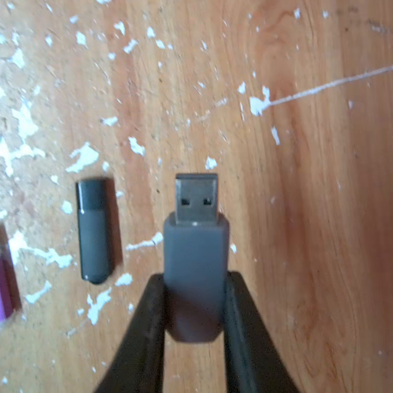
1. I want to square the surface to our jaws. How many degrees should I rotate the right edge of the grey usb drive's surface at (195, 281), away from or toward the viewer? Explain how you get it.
Normal (right, down, forward): x=0.04, y=0.40, z=-0.92
Line between the fingertips: x=1.00, y=0.01, z=0.00
Result: Turn it toward the viewer by 3 degrees
